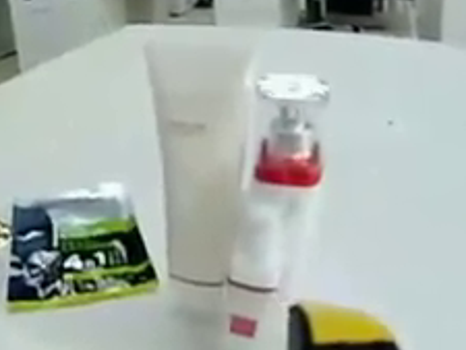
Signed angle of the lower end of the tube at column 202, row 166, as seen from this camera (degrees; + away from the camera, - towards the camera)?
28
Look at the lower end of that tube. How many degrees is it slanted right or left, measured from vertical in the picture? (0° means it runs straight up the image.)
Left by 3 degrees.
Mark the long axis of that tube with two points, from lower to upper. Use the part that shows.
column 192, row 290 and column 204, row 42
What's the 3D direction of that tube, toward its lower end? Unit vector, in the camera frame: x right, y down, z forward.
[-0.07, 0.89, 0.44]
